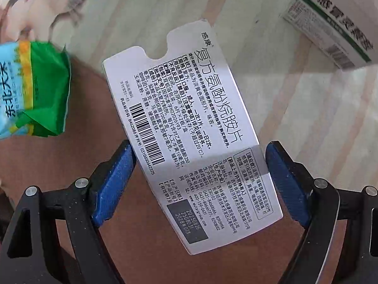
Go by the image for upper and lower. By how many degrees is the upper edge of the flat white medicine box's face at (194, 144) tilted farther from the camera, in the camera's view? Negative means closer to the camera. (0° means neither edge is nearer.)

-12

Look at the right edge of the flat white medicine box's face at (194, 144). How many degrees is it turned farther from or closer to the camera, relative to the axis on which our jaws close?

2° farther from the camera.

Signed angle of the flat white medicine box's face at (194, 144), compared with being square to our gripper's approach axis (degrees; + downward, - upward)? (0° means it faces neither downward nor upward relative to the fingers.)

-19

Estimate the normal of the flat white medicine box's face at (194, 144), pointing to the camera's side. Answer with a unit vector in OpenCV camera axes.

(-0.03, 0.19, -0.98)

